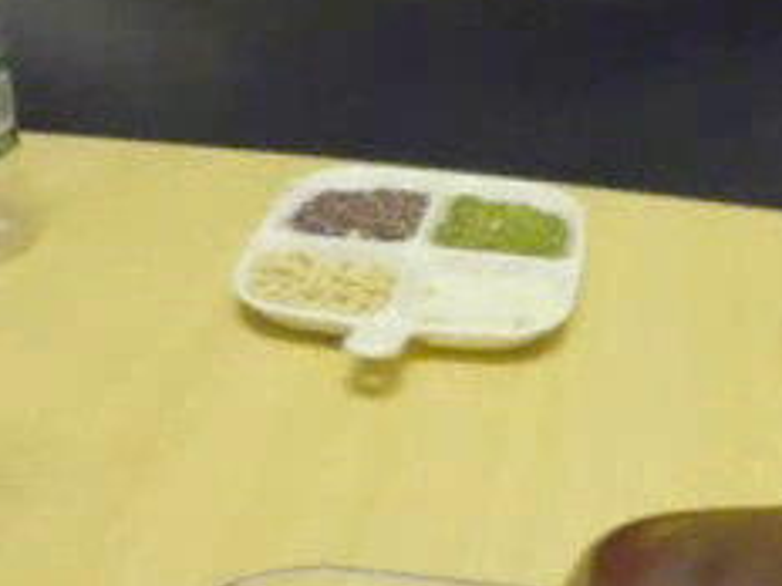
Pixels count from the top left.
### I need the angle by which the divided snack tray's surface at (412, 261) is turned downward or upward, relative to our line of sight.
60 deg up.

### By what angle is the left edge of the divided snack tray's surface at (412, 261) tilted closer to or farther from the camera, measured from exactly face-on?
3 deg closer.

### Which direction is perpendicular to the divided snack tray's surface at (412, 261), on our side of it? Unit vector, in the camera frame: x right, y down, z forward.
(0.01, -0.85, -0.53)

